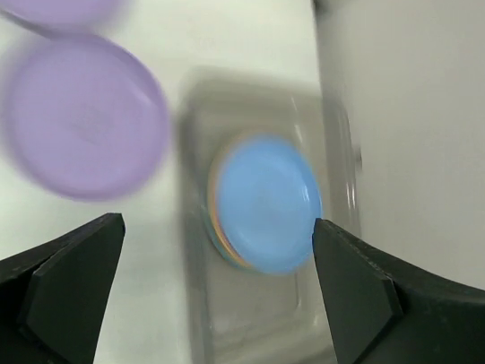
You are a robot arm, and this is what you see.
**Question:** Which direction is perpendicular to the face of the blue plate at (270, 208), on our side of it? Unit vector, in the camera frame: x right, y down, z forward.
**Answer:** x=0.53, y=-0.20, z=-0.82

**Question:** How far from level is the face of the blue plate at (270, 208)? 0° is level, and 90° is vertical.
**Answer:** 7 deg

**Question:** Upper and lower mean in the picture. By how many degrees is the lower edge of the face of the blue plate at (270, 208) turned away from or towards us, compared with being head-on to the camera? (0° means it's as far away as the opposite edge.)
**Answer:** Towards us by 10 deg

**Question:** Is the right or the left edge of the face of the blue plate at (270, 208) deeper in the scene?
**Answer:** The right edge

